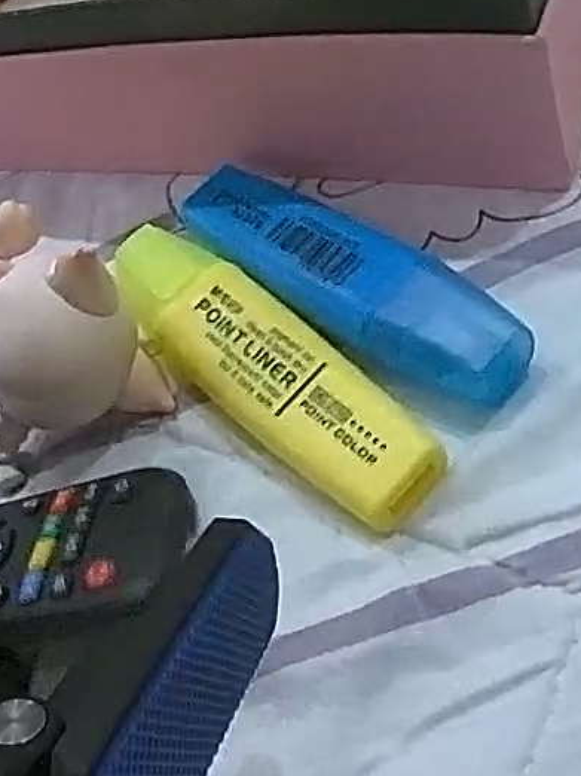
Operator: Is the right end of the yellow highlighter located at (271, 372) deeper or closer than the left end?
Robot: Closer.
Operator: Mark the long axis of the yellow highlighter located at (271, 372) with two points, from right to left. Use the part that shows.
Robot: (424, 497) and (124, 241)
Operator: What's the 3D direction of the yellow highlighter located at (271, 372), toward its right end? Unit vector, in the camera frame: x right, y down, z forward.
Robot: (0.62, 0.51, -0.60)
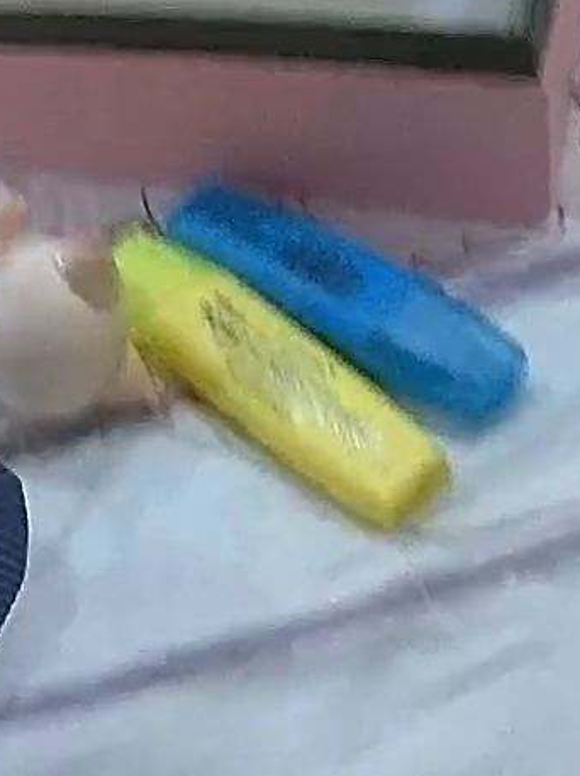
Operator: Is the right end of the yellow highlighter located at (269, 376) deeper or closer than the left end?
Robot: Closer.
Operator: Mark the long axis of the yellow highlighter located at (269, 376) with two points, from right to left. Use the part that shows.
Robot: (429, 502) and (113, 246)
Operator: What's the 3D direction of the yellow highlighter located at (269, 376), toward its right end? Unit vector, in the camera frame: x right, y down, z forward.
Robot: (0.68, 0.55, -0.49)
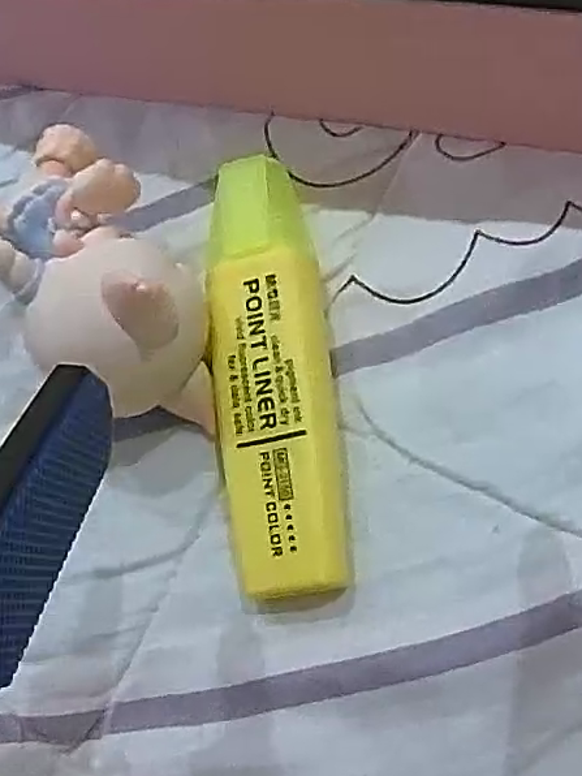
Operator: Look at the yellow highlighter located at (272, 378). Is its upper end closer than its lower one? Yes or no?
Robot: No.
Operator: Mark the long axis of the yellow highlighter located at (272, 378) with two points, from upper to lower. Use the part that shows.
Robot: (254, 156) and (296, 598)
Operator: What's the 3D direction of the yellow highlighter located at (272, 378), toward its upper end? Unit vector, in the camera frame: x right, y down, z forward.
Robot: (-0.09, -0.93, 0.35)
